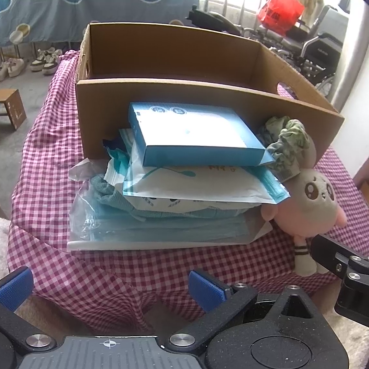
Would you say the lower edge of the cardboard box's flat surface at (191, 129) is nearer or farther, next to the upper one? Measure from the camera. Nearer.
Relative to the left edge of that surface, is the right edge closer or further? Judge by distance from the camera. Further.
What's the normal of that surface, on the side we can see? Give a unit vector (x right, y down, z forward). x=0.24, y=-0.66, z=-0.71
